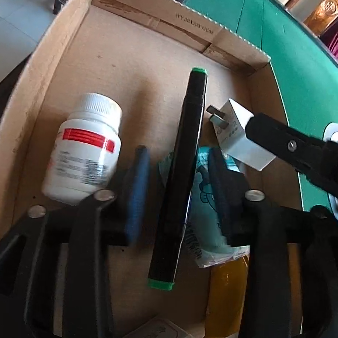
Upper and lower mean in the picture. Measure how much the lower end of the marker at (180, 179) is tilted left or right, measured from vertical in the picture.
left by 11 deg
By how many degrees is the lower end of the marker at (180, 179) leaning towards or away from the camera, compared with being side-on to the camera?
towards by 24 deg
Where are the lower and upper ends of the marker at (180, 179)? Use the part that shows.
(158, 289) and (199, 67)
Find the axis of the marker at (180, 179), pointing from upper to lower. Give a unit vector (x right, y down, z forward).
(-0.19, 0.92, -0.35)
